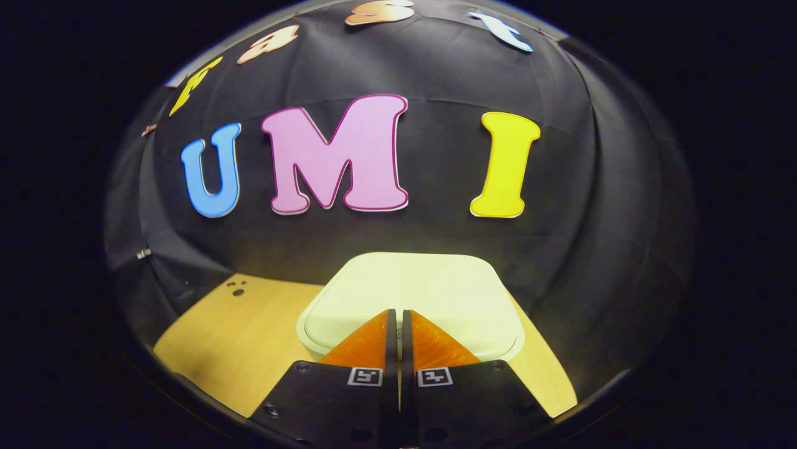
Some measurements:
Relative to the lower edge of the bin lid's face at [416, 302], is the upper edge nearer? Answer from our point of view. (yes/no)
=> No
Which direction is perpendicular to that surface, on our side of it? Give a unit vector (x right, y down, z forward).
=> (-0.01, -0.95, -0.32)
